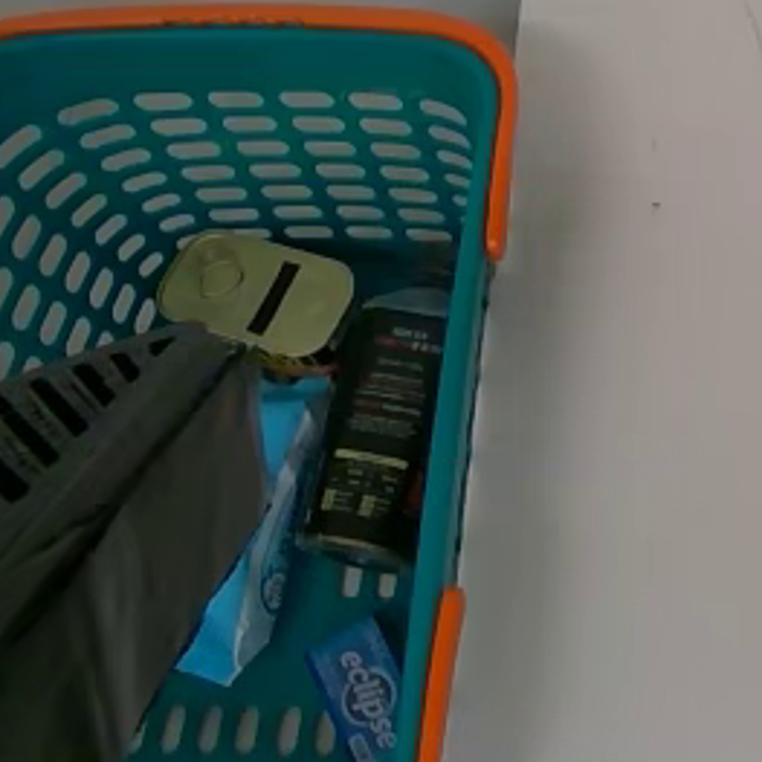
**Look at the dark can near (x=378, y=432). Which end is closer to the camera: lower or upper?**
The lower end.

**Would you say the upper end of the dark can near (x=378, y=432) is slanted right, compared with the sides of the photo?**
Yes.

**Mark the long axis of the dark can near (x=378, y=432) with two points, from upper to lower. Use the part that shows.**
(x=398, y=307) and (x=358, y=563)

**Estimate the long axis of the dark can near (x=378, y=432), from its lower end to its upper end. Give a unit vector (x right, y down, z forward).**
[0.13, -0.94, 0.32]

